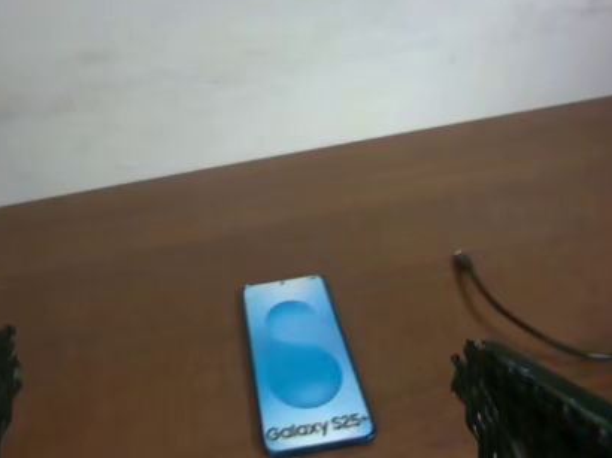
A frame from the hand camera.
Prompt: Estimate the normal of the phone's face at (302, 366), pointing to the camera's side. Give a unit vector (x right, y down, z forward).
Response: x=-0.05, y=-0.78, z=-0.62

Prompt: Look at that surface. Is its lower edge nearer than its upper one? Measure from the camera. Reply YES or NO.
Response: YES

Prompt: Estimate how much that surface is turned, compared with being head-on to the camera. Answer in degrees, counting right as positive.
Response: -3

